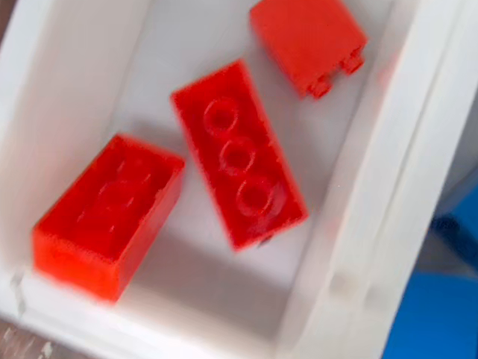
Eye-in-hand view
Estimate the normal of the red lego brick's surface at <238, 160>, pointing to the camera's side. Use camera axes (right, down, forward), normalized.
x=-0.03, y=-0.15, z=-0.99
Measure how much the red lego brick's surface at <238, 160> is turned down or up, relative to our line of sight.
Up by 11°.
